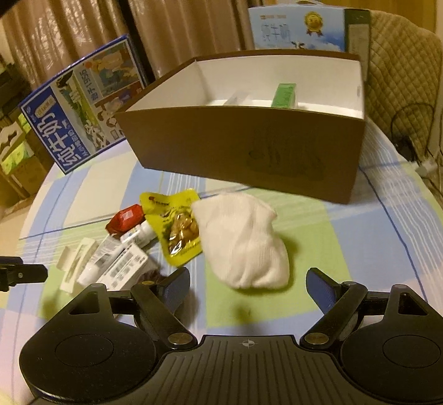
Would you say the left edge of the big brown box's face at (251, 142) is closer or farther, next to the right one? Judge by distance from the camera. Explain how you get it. Normal (right, down, forward): x=-0.42, y=0.77, z=-0.48
Result: Farther.
